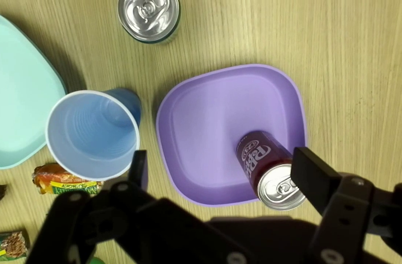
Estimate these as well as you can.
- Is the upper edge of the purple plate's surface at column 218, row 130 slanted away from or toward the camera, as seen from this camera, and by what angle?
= 18 deg toward
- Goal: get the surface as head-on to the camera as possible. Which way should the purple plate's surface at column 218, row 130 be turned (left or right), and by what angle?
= turn it 7 deg left
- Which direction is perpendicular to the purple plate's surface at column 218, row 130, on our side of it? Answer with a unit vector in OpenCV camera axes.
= (0.06, 0.31, -0.95)
